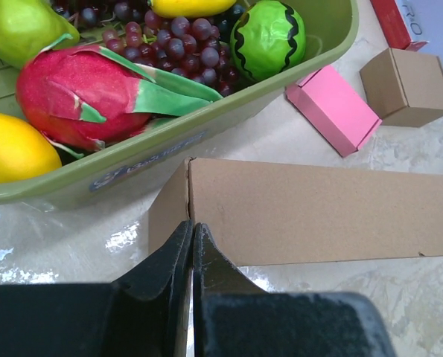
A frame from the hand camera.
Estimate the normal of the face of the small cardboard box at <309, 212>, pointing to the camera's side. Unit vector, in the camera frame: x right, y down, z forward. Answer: [0.34, -0.33, -0.88]
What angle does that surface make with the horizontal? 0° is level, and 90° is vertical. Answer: 4°
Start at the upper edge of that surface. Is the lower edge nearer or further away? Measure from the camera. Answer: nearer
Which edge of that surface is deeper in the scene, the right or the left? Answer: the right edge
